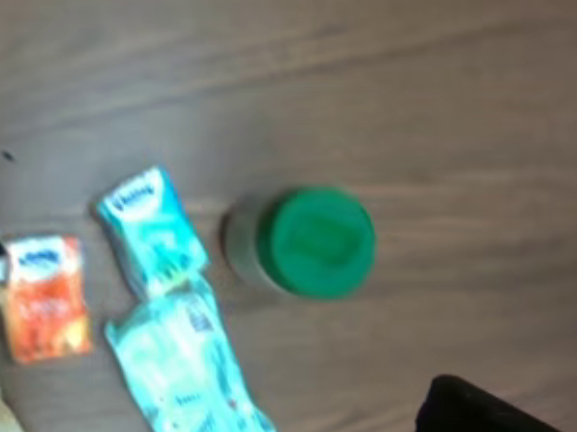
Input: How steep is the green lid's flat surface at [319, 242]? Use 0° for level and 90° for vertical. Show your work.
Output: Normal (right, down, forward): [0.42, -0.01, -0.91]
Up: [0.43, -0.03, -0.90]
Result: 1 degree
